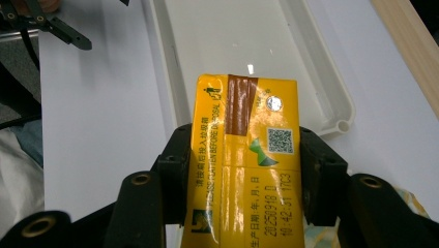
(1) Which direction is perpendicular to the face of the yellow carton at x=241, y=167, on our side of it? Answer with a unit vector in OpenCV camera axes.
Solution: [0.01, -0.31, -0.95]
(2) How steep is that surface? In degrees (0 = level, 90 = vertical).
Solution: 1°
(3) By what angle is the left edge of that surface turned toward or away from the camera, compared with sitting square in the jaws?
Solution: 0°
